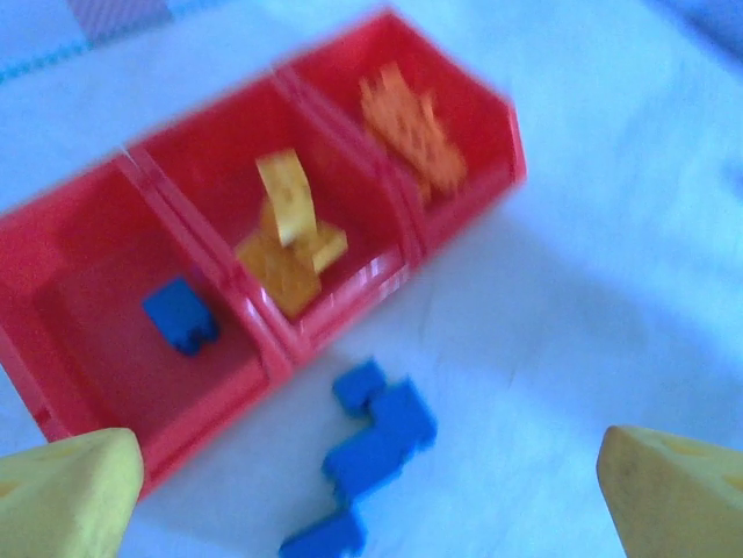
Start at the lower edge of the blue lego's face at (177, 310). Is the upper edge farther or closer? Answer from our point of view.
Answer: Farther.
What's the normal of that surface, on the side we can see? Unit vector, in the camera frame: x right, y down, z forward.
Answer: (0.09, -0.41, -0.91)
